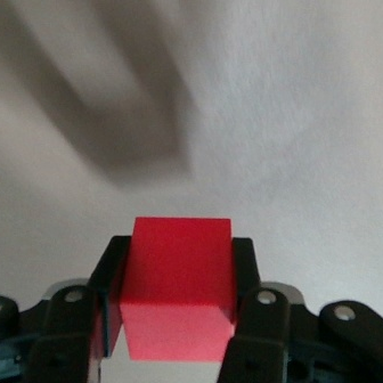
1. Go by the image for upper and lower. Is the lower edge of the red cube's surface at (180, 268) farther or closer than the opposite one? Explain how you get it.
Normal (right, down, forward): x=-0.02, y=-0.70, z=-0.71
Result: Closer
